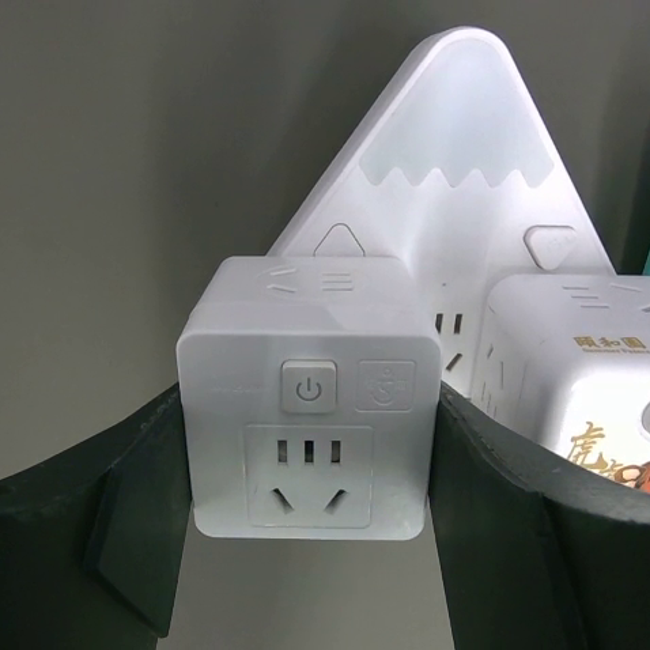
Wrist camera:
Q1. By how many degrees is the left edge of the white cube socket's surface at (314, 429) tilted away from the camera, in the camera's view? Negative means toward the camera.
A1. 1

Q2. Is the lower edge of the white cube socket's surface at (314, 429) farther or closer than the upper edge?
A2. Farther

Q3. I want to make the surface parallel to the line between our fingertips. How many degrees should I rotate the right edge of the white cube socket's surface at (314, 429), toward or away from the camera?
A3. Turn it 1° away from the camera

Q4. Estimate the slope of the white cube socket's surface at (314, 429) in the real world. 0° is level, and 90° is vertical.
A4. 10°

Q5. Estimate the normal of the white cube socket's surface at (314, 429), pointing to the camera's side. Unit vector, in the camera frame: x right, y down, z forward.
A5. (0.01, 0.38, -0.93)

